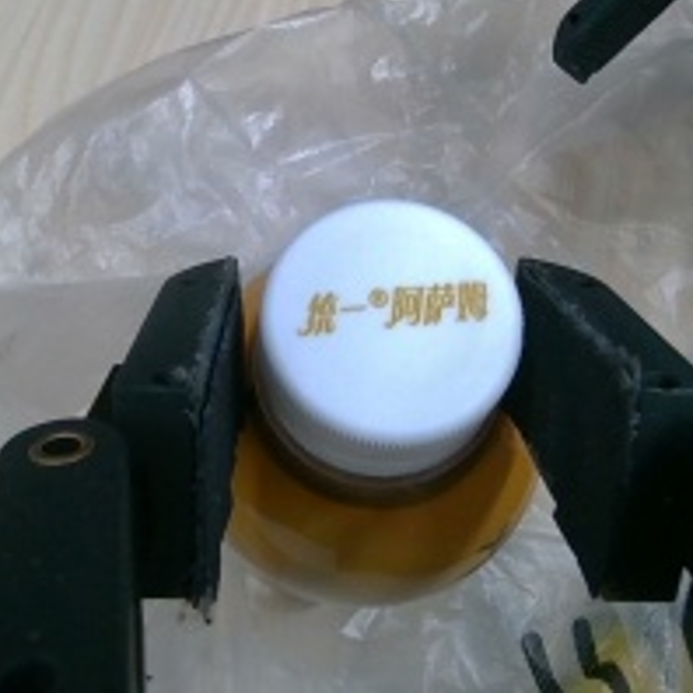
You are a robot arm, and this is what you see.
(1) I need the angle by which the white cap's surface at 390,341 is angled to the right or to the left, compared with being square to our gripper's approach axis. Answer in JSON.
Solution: {"direction": "right", "degrees": 4}
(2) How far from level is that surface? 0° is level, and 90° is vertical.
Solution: 5 degrees
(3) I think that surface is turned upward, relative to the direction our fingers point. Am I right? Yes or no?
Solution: yes
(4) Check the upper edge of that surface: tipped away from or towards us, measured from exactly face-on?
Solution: away
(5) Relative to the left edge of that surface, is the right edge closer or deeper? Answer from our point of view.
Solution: deeper
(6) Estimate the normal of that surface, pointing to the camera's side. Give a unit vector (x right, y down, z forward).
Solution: x=0.10, y=-0.23, z=-0.97
